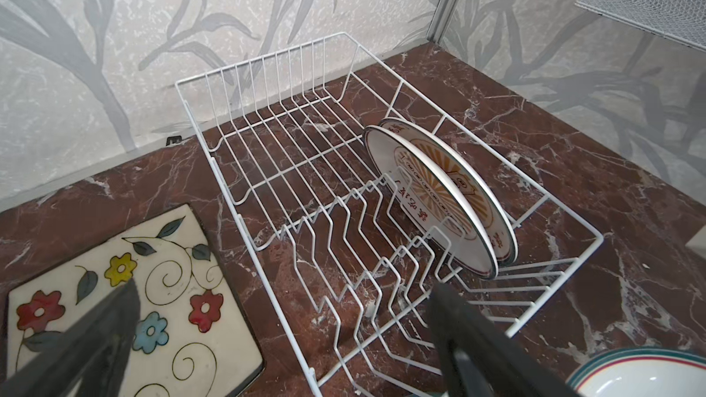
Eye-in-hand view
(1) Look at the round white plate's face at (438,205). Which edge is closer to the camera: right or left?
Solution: Right.
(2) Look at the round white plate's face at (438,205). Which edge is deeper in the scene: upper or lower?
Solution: Lower.
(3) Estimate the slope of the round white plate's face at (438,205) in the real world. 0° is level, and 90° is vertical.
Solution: 67 deg.
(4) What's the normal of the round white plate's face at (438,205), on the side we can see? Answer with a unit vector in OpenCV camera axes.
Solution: x=-0.82, y=0.56, z=-0.11
